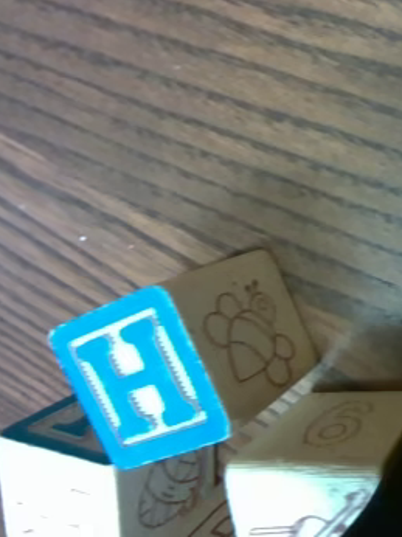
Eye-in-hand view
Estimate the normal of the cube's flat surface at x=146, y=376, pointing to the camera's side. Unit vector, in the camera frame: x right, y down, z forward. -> [-0.64, 0.23, -0.73]
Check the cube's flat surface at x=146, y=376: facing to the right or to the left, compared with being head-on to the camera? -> to the left
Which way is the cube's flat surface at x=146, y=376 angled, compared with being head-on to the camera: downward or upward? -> downward
